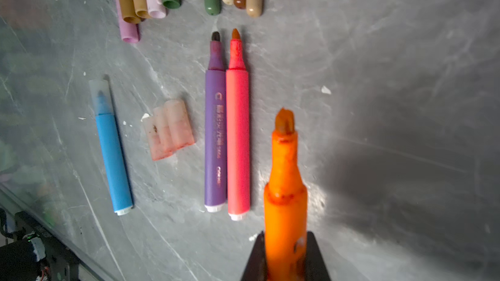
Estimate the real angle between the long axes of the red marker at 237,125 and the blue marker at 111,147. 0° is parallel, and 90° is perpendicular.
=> 15 deg
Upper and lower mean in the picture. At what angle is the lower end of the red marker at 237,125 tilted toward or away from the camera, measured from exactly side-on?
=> 5 deg away
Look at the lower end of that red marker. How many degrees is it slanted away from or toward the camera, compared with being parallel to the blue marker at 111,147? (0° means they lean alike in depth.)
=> 9 deg away
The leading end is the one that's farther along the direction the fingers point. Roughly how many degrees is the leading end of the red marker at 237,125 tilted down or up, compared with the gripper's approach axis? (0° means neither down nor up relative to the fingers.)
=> 68 deg up
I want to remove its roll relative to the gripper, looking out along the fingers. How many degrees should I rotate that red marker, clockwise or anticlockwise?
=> 0 deg
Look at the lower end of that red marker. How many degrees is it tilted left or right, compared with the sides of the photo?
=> 1 deg right
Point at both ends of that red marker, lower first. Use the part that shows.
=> 239,220 and 236,29
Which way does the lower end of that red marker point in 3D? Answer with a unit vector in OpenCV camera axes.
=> (0.01, 0.99, 0.15)
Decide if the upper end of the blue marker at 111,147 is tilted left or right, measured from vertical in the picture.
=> Left
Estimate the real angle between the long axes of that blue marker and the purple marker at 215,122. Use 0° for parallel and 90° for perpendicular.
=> 16 deg
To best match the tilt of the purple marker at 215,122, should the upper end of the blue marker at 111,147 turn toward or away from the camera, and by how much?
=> Turn it 15 deg toward the camera
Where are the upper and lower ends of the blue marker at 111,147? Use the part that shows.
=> 97,79 and 124,214
